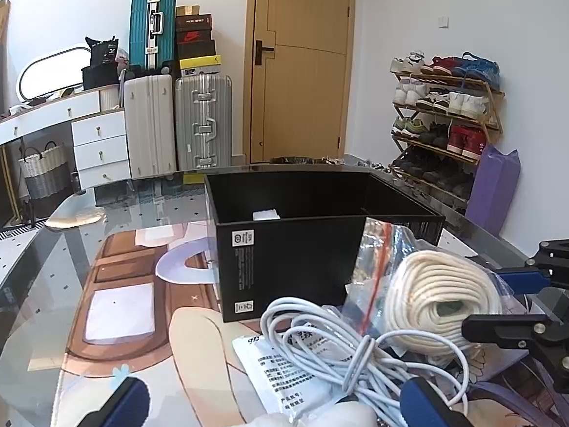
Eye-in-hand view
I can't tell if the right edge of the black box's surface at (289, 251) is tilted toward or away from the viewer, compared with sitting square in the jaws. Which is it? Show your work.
Normal (right, down, forward): [0.31, 0.37, -0.88]
Line between the fingertips: [1.00, 0.01, 0.04]
Result: away from the viewer
